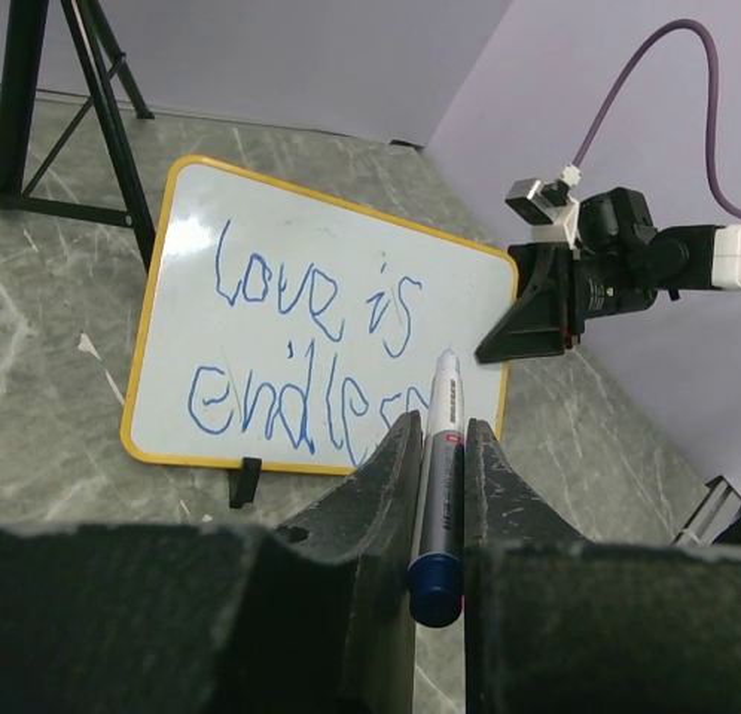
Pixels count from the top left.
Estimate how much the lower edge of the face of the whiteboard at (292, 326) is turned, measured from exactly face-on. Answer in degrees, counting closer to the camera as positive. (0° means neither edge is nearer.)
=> 4
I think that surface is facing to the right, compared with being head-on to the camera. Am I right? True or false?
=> True
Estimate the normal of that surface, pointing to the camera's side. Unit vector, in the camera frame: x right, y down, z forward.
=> (0.42, -0.02, -0.91)
